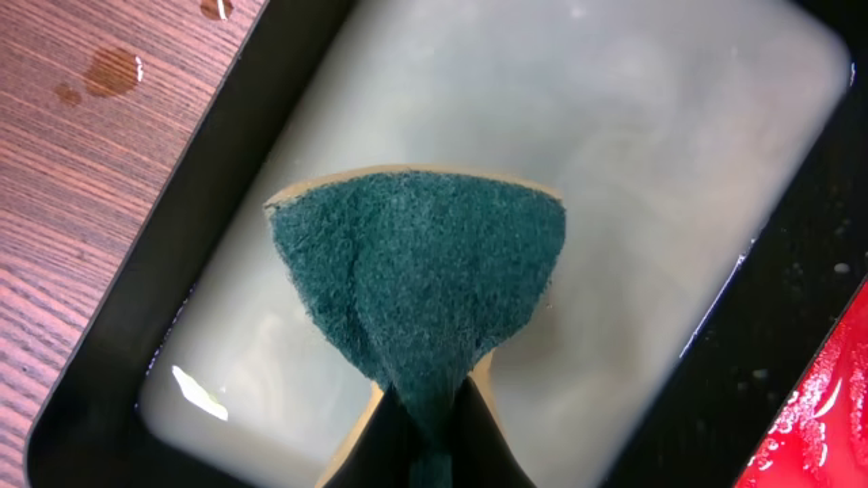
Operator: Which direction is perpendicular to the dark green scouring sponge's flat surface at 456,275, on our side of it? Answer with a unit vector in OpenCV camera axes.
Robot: [0.17, 0.10, -0.98]
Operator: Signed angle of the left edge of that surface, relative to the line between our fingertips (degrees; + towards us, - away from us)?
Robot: 10
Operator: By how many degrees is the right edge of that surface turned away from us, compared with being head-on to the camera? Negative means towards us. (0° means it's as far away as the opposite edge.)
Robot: 13
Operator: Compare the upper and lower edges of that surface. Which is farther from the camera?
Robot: Lower.
